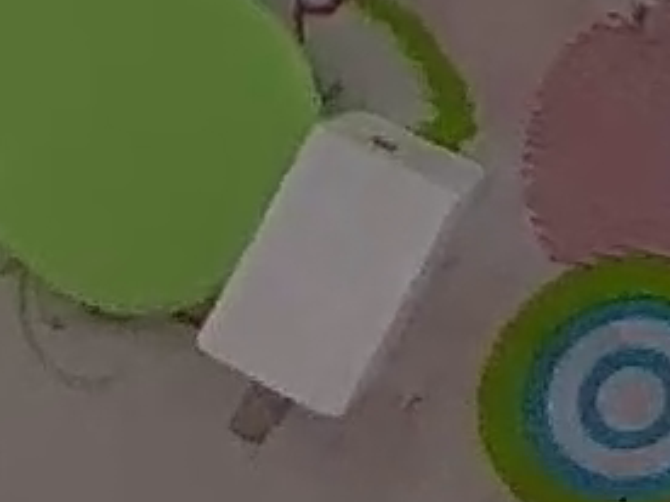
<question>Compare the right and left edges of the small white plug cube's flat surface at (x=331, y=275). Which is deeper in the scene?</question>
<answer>the left edge</answer>
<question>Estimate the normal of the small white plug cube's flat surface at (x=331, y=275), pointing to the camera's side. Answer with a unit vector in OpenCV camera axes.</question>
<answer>(-0.24, 0.11, -0.96)</answer>
